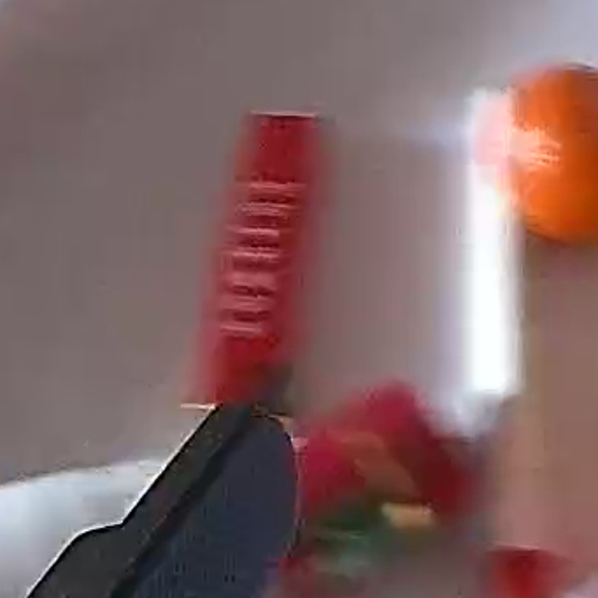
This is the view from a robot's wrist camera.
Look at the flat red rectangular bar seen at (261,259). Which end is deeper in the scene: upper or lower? Upper
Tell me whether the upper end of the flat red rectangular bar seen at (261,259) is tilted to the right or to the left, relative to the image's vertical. Right
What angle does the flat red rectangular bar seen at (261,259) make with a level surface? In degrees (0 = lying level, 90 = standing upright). 1 deg
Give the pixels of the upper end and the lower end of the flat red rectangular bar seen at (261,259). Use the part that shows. (291,111) and (237,409)
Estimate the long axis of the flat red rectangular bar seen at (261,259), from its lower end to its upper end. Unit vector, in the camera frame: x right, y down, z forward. (0.14, -0.85, 0.52)
